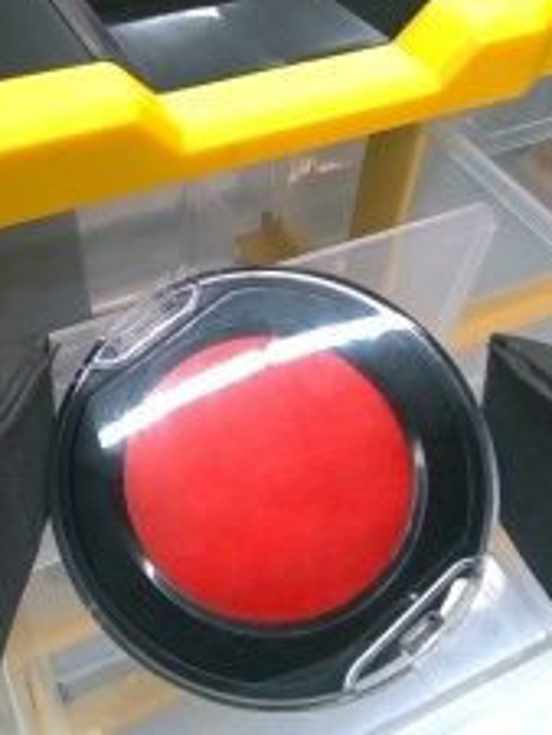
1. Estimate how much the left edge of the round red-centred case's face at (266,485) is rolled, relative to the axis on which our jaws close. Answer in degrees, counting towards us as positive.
1
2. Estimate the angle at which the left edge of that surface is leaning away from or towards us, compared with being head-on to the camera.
6 deg towards
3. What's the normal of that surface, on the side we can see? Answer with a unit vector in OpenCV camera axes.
[0.12, -0.27, -0.95]
